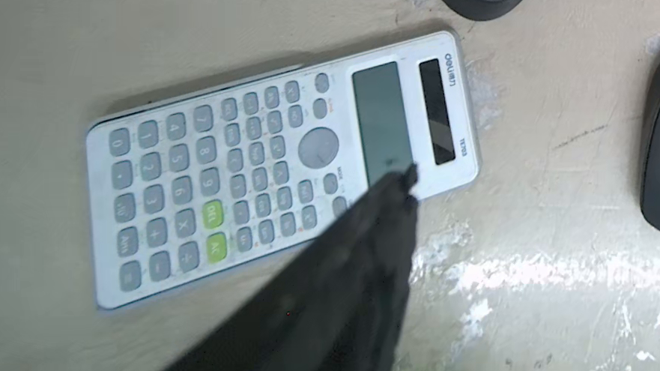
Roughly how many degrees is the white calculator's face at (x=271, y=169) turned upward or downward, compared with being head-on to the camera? Downward by 8°
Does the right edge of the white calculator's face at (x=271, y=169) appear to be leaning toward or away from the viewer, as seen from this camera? Toward the viewer
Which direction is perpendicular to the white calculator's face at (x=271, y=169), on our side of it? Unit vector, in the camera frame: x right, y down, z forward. x=-0.28, y=0.17, z=-0.94
